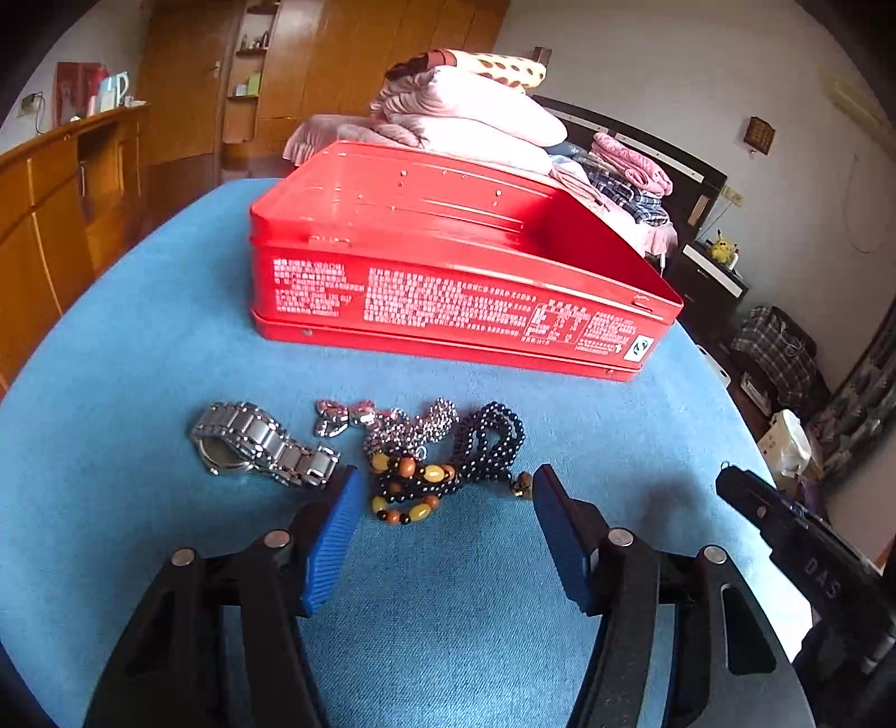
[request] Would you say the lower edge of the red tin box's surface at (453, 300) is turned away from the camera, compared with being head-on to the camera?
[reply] yes
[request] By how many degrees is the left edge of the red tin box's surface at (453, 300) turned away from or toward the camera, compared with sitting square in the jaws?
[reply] toward by 5 degrees
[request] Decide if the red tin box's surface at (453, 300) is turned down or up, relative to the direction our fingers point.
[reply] down
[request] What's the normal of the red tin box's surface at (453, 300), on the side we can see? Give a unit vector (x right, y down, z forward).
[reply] (0.10, 0.69, -0.71)
